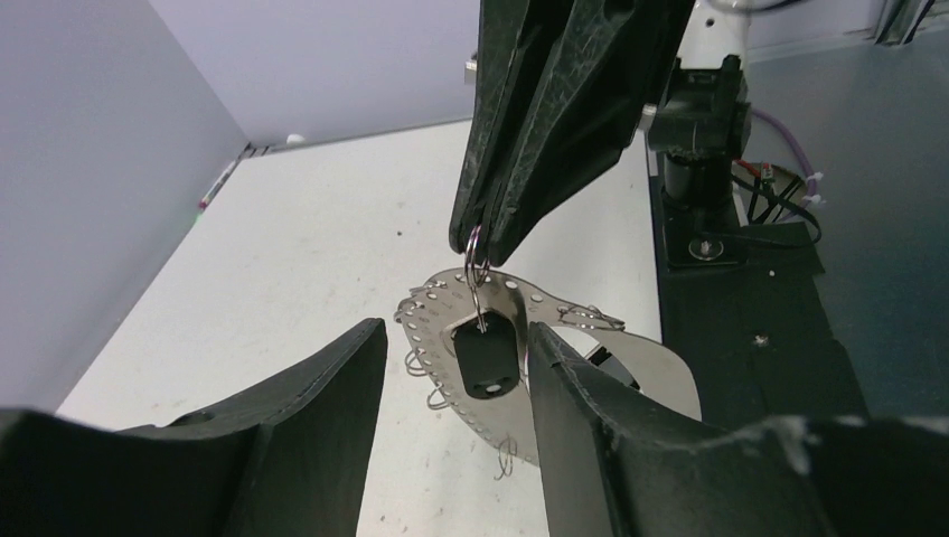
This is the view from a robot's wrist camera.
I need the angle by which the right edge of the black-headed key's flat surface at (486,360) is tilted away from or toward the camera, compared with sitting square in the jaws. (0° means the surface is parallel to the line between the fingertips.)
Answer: 1° toward
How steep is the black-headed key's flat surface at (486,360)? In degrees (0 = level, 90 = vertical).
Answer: 61°
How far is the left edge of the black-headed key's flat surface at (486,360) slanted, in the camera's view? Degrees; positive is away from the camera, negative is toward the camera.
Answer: 1
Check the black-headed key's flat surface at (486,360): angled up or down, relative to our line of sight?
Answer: down
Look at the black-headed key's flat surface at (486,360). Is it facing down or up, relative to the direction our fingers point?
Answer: up
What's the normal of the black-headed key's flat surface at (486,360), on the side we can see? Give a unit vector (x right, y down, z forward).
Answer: [-0.03, 0.30, -0.95]
